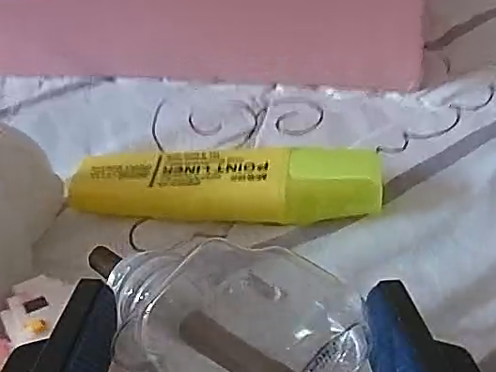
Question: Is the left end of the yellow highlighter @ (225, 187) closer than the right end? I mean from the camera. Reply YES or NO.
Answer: NO

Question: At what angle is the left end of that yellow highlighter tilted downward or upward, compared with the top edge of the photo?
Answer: downward by 1°

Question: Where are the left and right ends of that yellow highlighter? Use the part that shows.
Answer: (67, 188) and (382, 183)

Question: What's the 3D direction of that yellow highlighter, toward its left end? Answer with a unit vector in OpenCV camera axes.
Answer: (-0.98, 0.02, 0.21)

